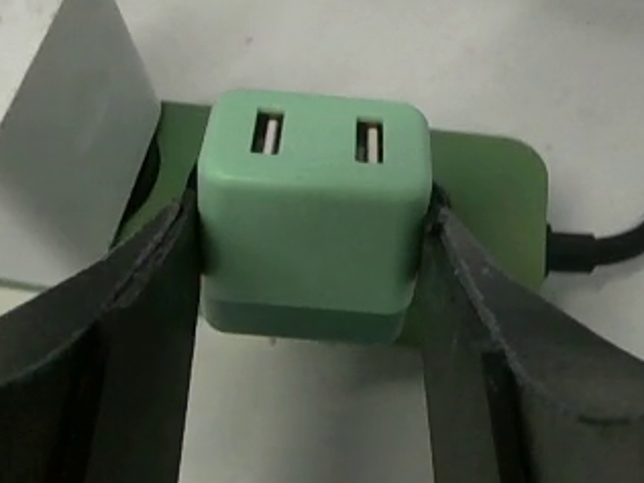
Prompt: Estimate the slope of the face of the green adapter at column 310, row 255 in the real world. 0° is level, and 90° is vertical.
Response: 69 deg

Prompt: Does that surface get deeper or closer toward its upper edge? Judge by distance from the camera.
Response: closer

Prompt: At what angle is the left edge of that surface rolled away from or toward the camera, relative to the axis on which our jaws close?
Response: 1 deg away from the camera

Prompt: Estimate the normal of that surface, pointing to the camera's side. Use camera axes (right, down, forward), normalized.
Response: [-0.05, 0.72, -0.70]

